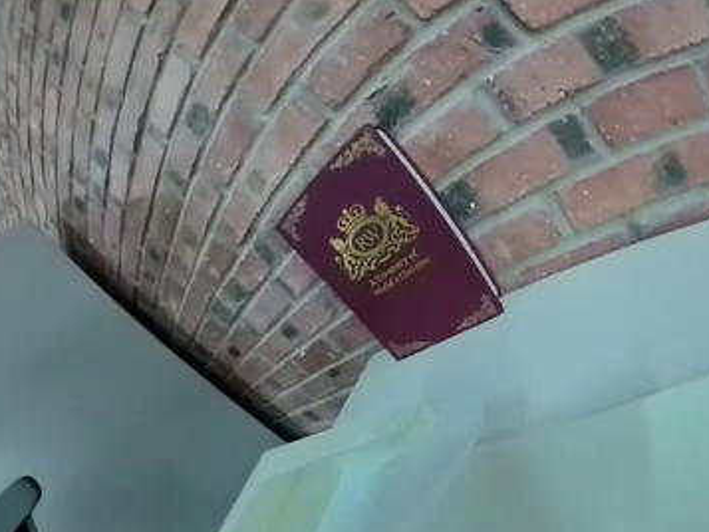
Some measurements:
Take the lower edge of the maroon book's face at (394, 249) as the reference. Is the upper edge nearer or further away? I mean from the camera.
Nearer.
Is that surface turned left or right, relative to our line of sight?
Left.
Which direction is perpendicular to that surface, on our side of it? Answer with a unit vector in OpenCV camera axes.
(-0.38, 0.40, -0.84)
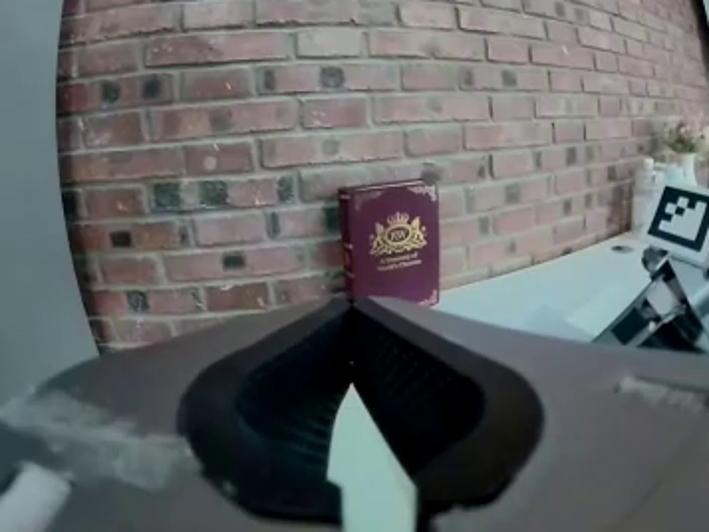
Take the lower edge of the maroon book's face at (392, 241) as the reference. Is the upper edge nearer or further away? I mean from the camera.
Nearer.
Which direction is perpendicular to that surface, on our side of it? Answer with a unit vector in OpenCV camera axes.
(0.27, 0.36, -0.89)
